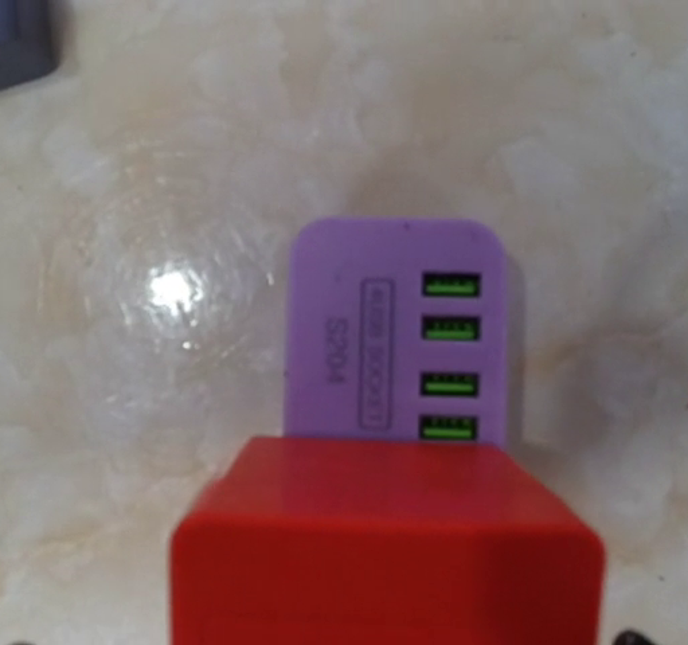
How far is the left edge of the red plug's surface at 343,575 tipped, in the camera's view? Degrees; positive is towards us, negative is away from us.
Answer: 1
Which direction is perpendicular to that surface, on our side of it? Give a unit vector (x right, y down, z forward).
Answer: [0.01, -0.23, -0.97]
